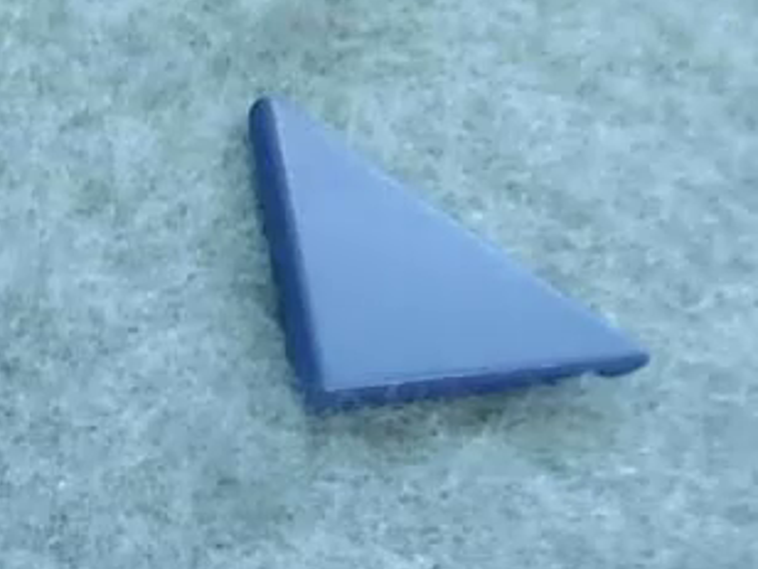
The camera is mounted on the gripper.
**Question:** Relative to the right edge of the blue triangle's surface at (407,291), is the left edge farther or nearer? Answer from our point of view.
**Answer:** nearer

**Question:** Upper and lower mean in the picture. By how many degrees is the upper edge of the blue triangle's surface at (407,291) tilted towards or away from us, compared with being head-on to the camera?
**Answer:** 23° away

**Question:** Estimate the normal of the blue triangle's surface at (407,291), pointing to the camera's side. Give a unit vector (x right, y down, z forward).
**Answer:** [0.32, -0.37, -0.87]

